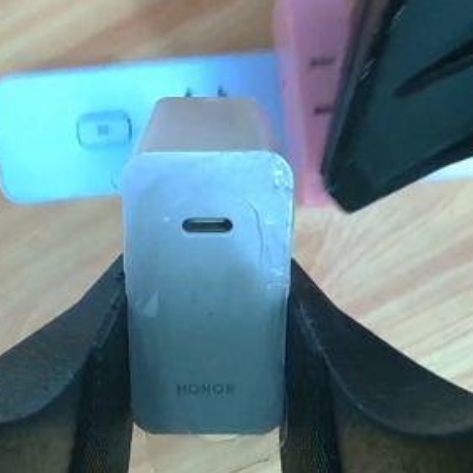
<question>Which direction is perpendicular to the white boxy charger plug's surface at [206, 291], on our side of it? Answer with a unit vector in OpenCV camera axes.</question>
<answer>(0.05, 0.33, -0.94)</answer>
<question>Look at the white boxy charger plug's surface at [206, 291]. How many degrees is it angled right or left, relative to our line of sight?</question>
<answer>0 deg</answer>
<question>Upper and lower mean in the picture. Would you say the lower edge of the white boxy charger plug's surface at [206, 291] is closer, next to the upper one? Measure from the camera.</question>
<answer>no</answer>
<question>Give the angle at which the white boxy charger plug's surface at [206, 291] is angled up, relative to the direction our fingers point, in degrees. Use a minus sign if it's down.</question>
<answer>34</answer>
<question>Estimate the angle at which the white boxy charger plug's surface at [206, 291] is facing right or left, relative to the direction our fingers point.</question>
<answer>right by 1 deg</answer>
